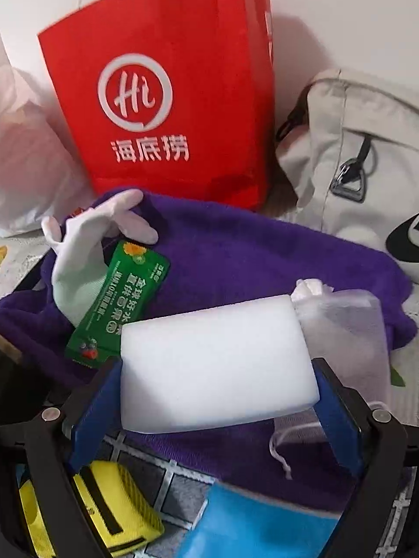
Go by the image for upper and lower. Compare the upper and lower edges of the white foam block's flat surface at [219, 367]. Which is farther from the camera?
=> Upper.
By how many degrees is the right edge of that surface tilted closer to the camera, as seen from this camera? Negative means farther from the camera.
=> 6
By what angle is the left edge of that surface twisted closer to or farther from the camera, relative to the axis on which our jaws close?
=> 7 deg farther.
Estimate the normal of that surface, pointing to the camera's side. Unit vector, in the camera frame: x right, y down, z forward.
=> [-0.14, -0.53, -0.83]
